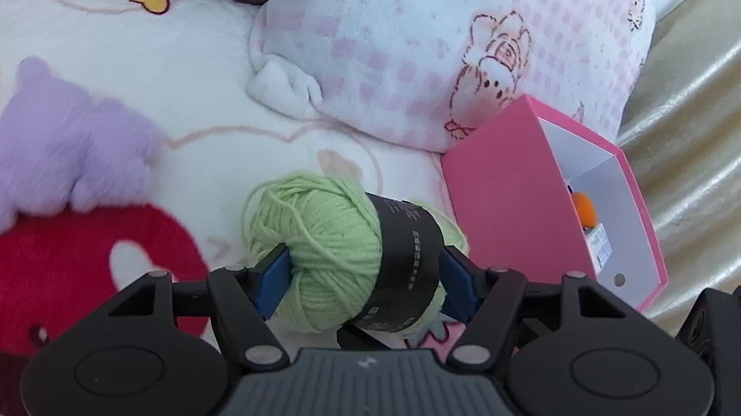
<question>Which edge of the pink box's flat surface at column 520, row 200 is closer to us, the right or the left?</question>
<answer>Right.</answer>
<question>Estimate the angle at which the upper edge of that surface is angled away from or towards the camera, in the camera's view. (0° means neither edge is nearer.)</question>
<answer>Away by 4 degrees.</answer>
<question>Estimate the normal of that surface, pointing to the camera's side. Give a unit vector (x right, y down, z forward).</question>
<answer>[-0.85, -0.06, -0.53]</answer>
